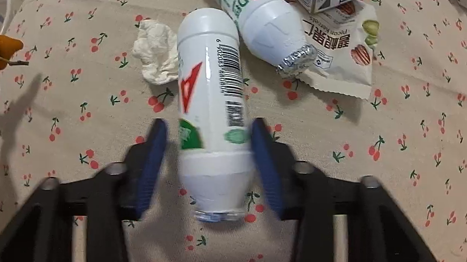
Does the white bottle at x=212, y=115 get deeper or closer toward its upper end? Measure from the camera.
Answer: deeper
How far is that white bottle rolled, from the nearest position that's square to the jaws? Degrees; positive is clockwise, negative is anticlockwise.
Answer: -5
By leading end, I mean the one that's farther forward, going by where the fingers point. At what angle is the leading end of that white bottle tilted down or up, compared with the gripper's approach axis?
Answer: up by 52°
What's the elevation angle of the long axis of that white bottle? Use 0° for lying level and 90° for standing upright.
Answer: 2°
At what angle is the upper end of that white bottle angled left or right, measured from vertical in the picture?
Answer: left by 4°
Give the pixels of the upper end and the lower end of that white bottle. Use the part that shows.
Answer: x=204, y=8 and x=219, y=221
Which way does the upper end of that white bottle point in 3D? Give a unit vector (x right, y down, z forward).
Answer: (-0.09, -0.99, 0.11)
